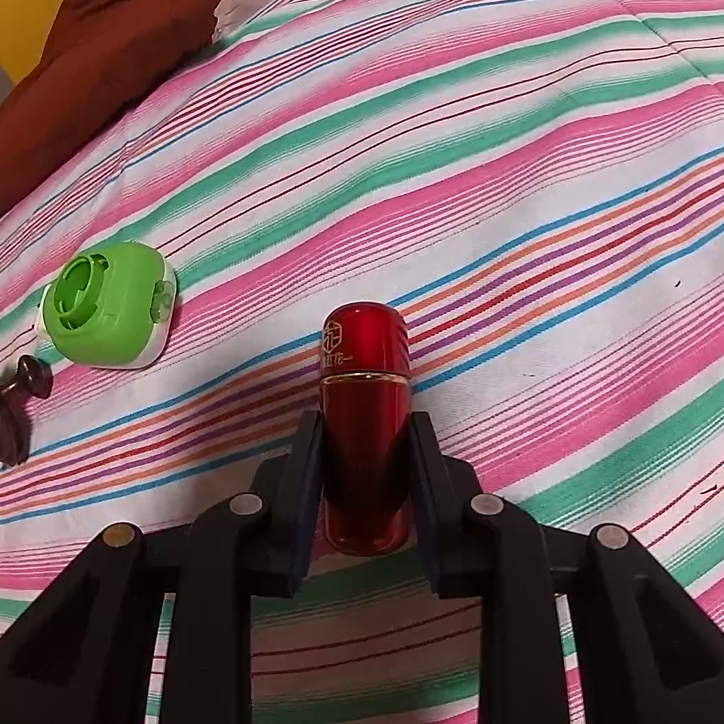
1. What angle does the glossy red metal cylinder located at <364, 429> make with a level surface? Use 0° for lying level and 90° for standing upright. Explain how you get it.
Ends: upper <366, 302>; lower <362, 555>
Axis, lower to upper (right, down, forward): (0.02, -0.99, 0.15)
Up: (-0.24, -0.23, -0.94)
Result: 5 degrees
